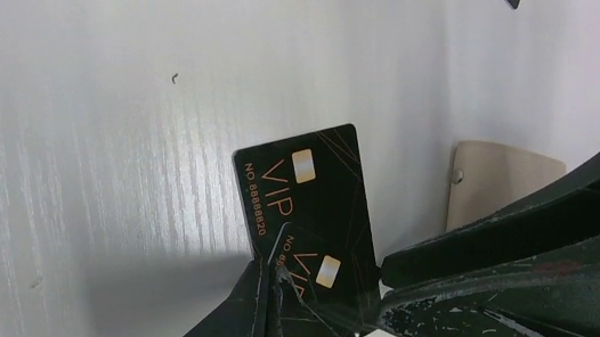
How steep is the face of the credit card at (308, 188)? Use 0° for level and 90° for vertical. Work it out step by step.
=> Normal (right, down, forward): x=0.59, y=-0.01, z=-0.81
Up: x=0.58, y=0.00, z=-0.81
Result: 0°.
